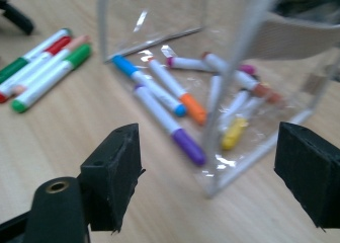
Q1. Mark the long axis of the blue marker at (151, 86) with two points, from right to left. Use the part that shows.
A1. (185, 113) and (114, 56)

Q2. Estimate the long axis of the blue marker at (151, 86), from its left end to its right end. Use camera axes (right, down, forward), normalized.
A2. x=0.70, y=0.59, z=-0.39

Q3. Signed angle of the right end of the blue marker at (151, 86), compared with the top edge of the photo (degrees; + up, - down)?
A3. -39

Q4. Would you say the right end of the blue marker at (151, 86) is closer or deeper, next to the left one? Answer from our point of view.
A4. closer

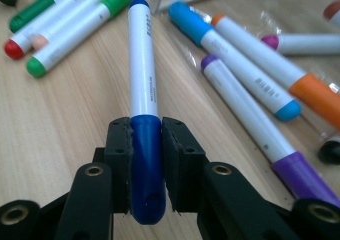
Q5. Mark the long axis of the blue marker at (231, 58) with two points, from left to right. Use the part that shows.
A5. (171, 5) and (296, 116)

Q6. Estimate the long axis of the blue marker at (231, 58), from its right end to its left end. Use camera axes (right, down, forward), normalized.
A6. x=-0.60, y=-0.75, z=0.28

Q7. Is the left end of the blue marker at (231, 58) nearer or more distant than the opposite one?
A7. more distant

